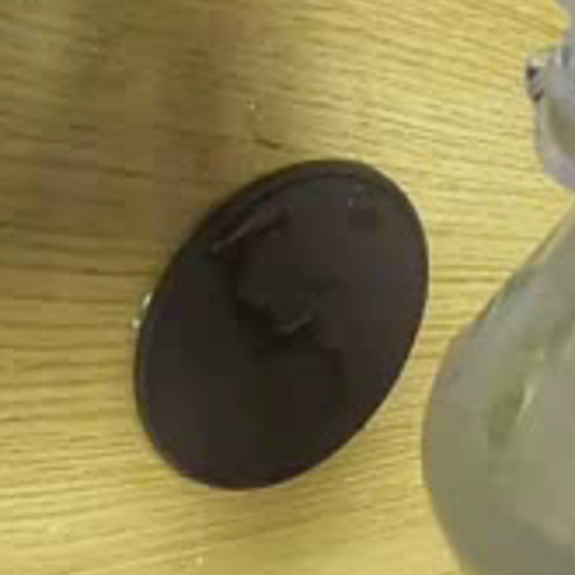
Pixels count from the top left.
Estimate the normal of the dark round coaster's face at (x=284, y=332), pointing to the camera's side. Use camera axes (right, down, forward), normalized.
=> x=0.66, y=0.35, z=-0.67
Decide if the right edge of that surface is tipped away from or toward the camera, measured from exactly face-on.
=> away
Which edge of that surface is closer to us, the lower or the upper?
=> upper
